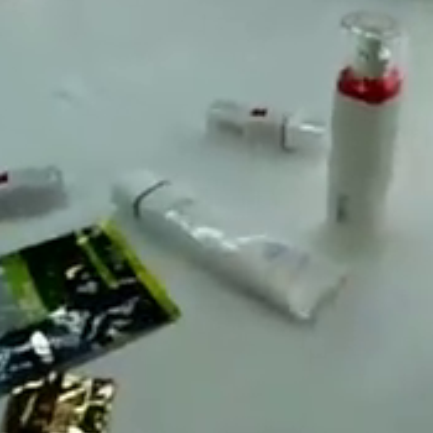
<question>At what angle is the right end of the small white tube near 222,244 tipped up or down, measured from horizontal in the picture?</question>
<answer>30° down</answer>
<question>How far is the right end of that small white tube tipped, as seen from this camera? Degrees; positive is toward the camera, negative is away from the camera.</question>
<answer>26</answer>
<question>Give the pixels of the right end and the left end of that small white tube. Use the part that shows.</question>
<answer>330,304 and 117,180</answer>
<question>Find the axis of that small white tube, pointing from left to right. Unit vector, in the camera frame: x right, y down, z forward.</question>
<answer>x=0.78, y=0.44, z=-0.45</answer>
